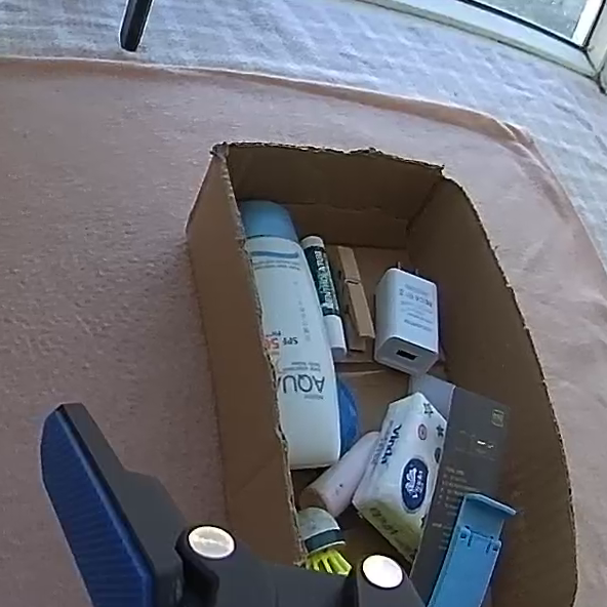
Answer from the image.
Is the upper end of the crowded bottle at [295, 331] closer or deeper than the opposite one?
deeper

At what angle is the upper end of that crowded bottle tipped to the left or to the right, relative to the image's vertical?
left by 13 degrees

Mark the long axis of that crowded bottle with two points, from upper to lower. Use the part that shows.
[258, 196] and [319, 469]

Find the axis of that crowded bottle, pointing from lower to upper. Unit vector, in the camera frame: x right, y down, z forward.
x=-0.24, y=-0.79, z=0.56

